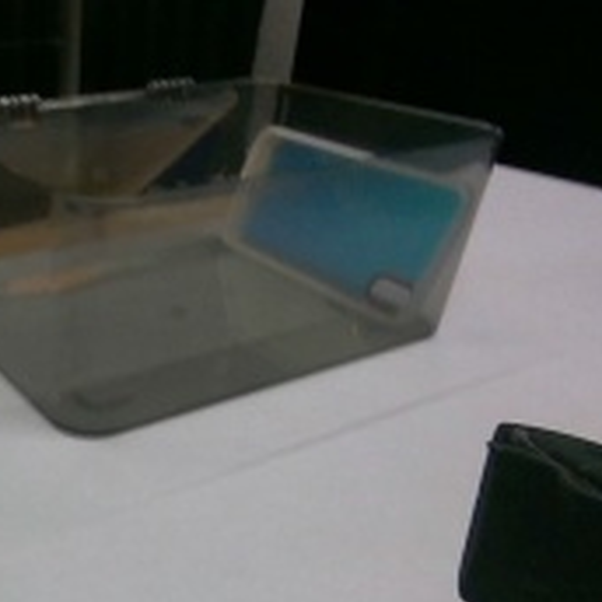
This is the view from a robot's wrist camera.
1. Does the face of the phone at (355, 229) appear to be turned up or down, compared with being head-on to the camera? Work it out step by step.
Normal (right, down, forward): x=0.70, y=0.39, z=-0.60
Result: down
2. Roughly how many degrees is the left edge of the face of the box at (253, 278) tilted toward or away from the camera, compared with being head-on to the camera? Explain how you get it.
Normal (right, down, forward): x=0.69, y=0.39, z=-0.62
Result: toward by 45 degrees
